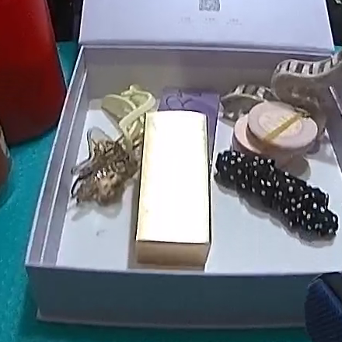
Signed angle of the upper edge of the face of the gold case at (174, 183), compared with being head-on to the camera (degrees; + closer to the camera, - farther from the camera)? -30
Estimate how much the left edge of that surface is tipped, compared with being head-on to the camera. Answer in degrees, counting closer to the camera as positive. 6
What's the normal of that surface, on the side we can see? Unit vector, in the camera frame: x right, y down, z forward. x=0.09, y=-0.53, z=-0.85
